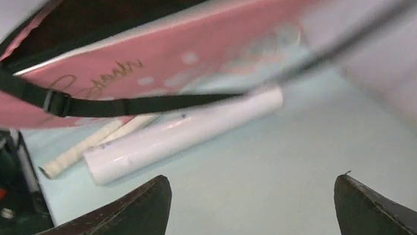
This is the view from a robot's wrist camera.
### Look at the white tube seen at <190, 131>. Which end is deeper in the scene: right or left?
right

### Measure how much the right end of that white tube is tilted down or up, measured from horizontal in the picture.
20° up

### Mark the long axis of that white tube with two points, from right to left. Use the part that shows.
<283, 97> and <88, 168>

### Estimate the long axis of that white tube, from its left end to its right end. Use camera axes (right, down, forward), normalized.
[0.85, -0.30, 0.44]

